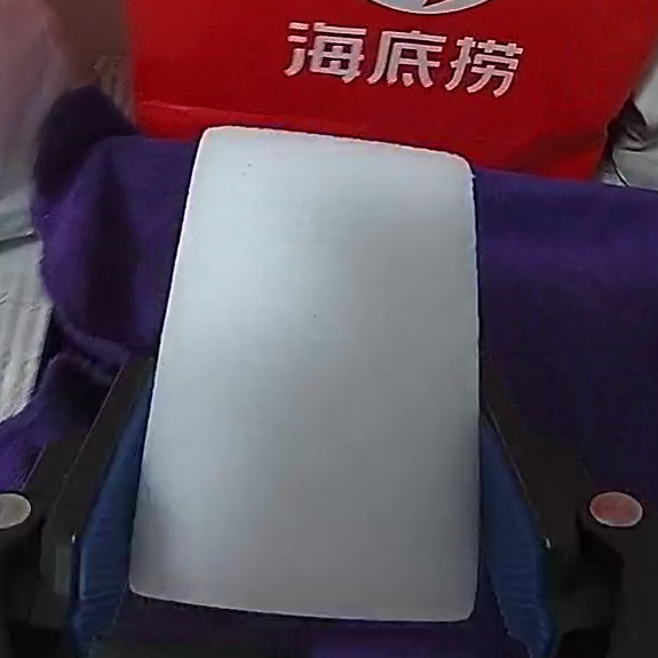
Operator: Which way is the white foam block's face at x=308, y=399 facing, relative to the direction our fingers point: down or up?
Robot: Up
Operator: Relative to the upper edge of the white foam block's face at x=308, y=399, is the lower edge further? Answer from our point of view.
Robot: No
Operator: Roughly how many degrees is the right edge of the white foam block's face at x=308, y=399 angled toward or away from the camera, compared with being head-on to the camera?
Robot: Away by 7 deg
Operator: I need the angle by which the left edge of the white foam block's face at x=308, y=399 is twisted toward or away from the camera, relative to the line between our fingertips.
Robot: Toward by 6 deg
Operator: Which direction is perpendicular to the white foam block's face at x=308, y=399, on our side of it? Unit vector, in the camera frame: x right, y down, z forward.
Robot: [0.14, -0.30, -0.94]
